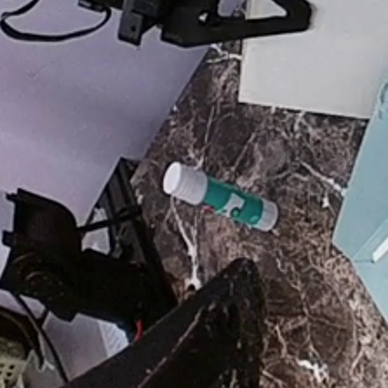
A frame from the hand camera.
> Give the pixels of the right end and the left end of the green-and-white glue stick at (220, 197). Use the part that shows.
(276, 220) and (165, 174)
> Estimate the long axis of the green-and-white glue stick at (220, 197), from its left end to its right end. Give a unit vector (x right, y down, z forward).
[0.82, 0.32, 0.47]
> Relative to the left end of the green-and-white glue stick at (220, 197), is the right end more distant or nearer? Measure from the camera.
more distant
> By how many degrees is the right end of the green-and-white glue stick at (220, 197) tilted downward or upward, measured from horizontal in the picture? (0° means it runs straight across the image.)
22° down
